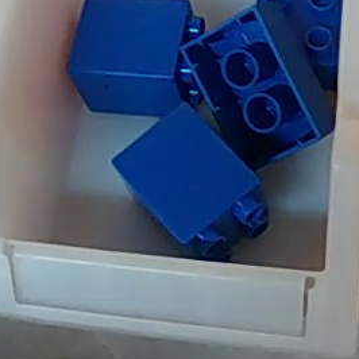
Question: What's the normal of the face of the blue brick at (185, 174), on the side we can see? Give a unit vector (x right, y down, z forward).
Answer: x=-0.18, y=-0.36, z=-0.92

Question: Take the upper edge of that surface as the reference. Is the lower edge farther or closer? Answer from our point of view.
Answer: closer

